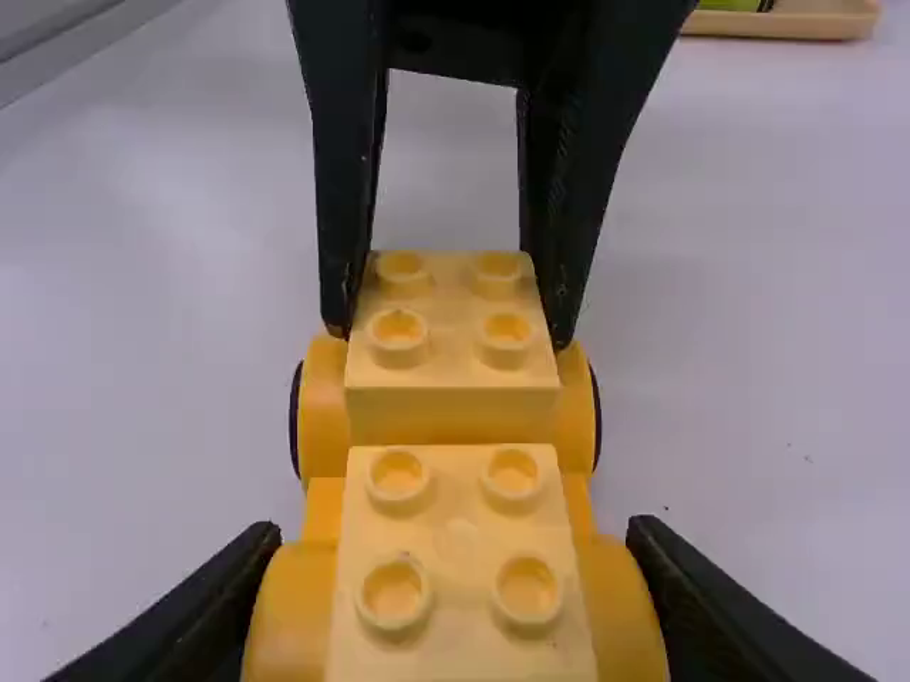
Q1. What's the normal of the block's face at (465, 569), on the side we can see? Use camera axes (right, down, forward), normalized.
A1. [0.02, -0.72, -0.70]

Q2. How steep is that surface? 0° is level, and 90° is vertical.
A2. 1°

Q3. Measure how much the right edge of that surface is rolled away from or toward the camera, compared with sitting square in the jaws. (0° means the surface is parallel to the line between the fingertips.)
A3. away from the camera by 2°

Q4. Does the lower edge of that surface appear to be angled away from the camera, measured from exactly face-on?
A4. no

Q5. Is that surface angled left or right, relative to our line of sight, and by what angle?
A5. right by 2°

